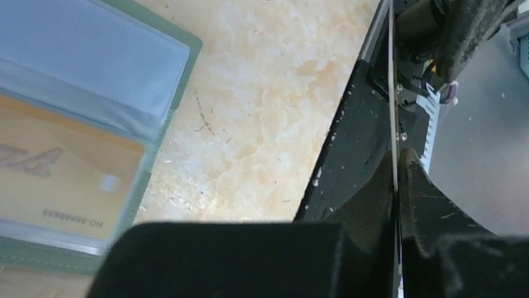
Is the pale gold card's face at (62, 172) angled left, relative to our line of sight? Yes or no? No.
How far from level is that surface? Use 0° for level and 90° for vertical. 3°.
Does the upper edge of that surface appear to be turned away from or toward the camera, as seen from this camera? Away from the camera.
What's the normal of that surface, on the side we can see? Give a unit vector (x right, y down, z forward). x=0.53, y=-0.27, z=-0.80
